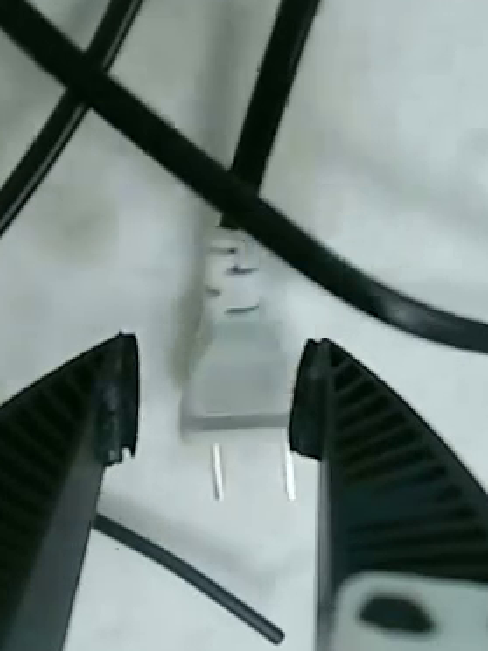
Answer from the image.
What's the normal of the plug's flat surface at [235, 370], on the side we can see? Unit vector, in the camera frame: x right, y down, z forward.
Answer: [0.06, 0.19, -0.98]
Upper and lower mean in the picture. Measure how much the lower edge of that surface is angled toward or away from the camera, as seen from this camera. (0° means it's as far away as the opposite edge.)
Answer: 14 degrees away from the camera
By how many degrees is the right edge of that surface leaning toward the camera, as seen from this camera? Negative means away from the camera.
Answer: -3
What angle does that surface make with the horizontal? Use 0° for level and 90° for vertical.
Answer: 22 degrees
